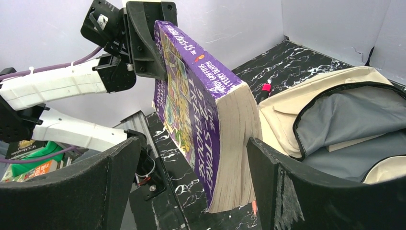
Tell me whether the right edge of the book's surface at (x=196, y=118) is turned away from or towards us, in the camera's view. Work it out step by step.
Normal (right, down, forward): (-0.92, 0.21, -0.33)
Result: Towards
